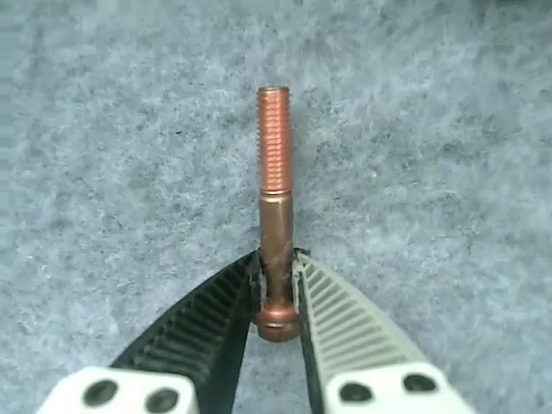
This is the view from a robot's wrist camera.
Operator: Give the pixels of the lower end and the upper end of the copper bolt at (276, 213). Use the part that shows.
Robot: (279, 341) and (274, 87)
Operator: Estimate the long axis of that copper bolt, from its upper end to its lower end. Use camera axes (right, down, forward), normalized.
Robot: [0.02, 0.96, 0.26]
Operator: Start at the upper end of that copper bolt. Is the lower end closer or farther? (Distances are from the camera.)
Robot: Farther.
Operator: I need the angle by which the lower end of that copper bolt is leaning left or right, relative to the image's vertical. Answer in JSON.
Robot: {"direction": "right", "degrees": 1}
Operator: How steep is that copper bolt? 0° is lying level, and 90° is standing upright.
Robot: 1°.
